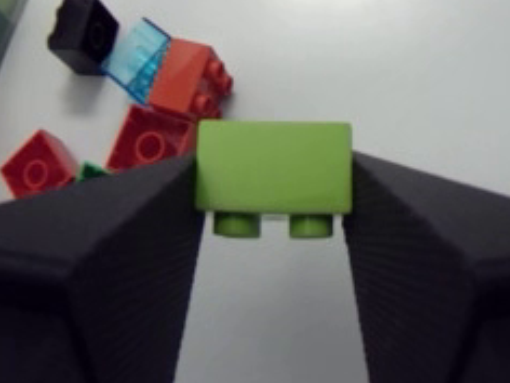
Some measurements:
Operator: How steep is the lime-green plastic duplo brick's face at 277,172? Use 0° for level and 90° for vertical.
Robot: 13 deg
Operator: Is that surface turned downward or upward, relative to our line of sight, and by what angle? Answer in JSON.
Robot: {"direction": "up", "degrees": 5}
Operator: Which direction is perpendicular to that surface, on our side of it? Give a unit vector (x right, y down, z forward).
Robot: x=-0.01, y=-0.05, z=-1.00
